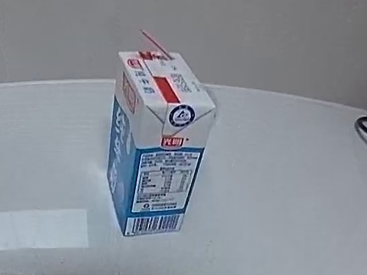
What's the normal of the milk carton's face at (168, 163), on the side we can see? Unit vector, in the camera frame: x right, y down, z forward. (0.30, 0.61, -0.74)
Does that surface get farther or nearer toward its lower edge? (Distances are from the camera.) farther
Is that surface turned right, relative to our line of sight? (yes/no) yes
